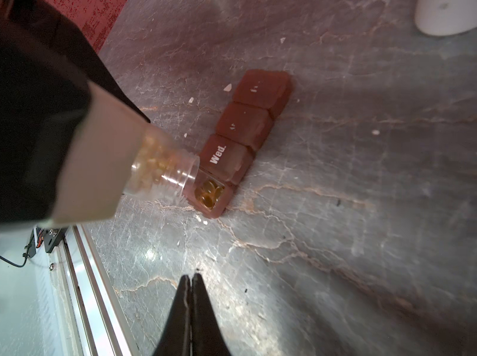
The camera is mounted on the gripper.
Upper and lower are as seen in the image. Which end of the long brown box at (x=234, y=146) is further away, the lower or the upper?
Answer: upper
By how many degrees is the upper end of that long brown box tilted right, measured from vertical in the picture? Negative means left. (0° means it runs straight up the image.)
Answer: 28
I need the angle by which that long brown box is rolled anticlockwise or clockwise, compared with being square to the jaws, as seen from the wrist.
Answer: 32° clockwise
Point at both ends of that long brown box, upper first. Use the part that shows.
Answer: (x=275, y=67) and (x=199, y=213)
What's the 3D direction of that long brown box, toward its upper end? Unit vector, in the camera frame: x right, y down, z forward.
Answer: (0.48, -0.88, 0.08)
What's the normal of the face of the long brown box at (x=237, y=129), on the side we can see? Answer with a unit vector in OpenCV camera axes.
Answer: (-0.39, -0.30, -0.87)
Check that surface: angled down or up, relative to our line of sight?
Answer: up
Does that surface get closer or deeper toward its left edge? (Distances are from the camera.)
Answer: deeper
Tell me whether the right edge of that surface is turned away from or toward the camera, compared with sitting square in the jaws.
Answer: toward
